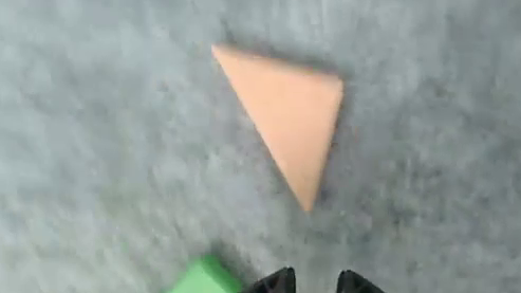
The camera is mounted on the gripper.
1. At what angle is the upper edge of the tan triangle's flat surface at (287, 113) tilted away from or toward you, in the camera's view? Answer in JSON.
{"direction": "none", "degrees": 0}
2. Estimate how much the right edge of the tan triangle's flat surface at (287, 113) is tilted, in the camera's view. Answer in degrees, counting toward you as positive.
9
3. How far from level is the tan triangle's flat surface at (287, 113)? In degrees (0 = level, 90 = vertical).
3°.
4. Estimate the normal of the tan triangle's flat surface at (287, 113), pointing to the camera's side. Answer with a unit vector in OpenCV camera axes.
(-0.20, 0.06, -0.98)
